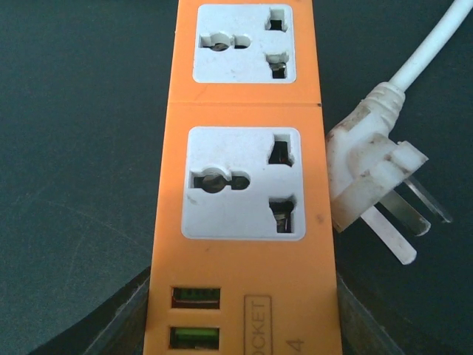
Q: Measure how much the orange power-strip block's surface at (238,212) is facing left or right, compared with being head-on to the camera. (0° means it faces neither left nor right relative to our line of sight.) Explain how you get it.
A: Normal (right, down, forward): (0.00, -0.30, -0.95)
Result: 0 degrees.
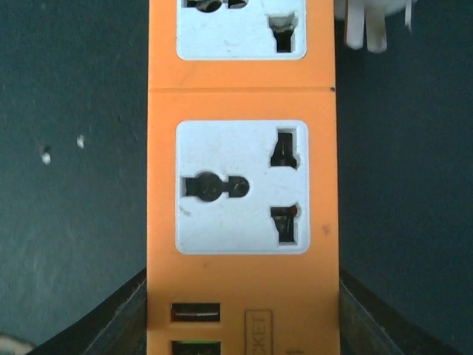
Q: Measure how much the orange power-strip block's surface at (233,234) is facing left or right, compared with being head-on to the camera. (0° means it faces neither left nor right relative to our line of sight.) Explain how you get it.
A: Normal (right, down, forward): (0.00, -0.07, -1.00)
Result: 1 degree left.
